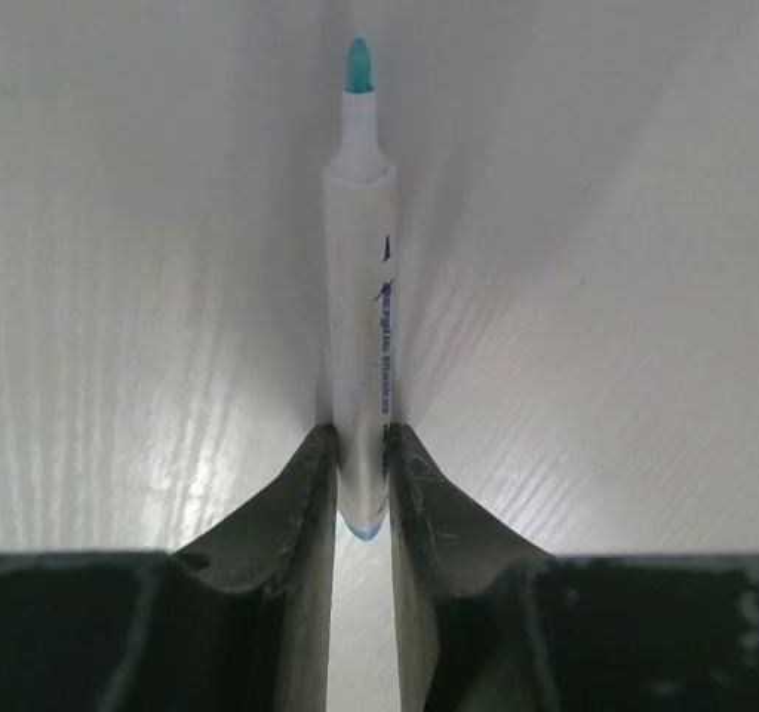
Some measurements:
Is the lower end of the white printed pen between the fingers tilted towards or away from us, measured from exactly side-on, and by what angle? away by 36°
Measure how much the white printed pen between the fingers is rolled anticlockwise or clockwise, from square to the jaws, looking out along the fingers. clockwise by 1°
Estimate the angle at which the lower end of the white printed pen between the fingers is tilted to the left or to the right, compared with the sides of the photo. 0°
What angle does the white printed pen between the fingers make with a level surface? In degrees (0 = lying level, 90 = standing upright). 1°
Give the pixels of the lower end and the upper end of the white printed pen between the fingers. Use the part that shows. (360, 539) and (358, 39)
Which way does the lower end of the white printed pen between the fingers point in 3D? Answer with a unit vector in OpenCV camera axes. (-0.01, 0.81, 0.59)
